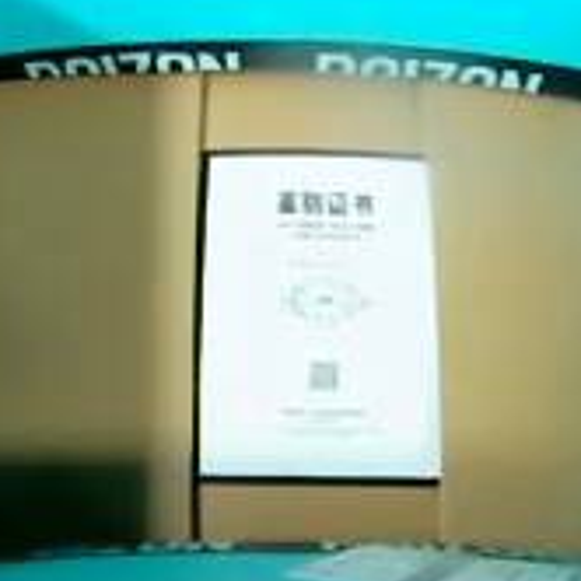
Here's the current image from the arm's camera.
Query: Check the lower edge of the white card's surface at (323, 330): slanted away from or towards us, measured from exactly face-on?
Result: towards us
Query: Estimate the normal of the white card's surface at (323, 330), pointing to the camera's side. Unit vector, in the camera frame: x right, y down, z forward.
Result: [-0.02, -0.25, -0.97]
